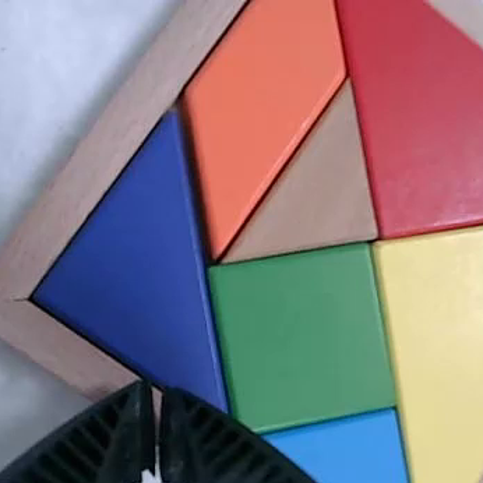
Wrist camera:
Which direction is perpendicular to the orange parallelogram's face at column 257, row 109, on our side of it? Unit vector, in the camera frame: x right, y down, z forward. (0.16, -0.20, -0.97)
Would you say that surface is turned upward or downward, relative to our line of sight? Upward
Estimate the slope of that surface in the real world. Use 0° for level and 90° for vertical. 1°
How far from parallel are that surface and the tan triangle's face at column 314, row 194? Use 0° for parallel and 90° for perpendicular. 2°
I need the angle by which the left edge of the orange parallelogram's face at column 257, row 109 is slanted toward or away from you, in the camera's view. Toward me by 11°
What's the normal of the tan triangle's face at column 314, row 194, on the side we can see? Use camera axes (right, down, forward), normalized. (0.18, -0.19, -0.97)
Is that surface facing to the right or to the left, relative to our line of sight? To the right
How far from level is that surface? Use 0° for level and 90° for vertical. 2°
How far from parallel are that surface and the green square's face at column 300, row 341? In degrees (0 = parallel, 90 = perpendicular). 1°
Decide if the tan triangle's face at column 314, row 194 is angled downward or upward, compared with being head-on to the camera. Upward
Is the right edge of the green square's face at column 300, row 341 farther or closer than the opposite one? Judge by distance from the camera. Farther
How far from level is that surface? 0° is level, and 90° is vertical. 2°
